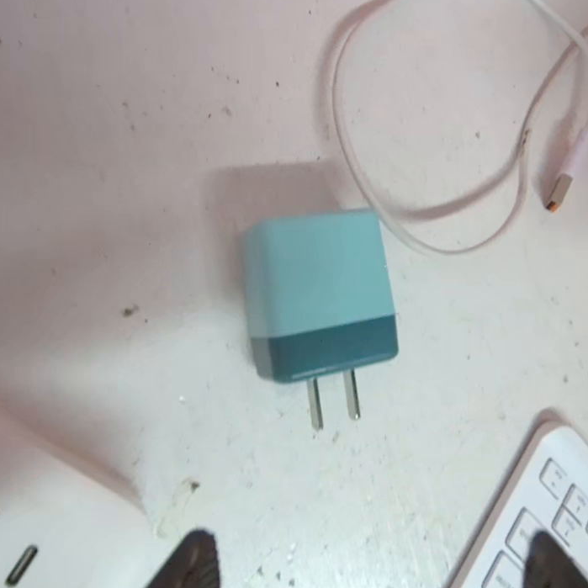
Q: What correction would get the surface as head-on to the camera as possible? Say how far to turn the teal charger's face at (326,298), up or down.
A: Turn it down by 4°
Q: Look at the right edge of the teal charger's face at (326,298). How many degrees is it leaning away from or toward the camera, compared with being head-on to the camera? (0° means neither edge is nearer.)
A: Away by 20°
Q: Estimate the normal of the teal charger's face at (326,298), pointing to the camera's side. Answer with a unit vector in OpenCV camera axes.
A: x=0.29, y=-0.07, z=-0.95
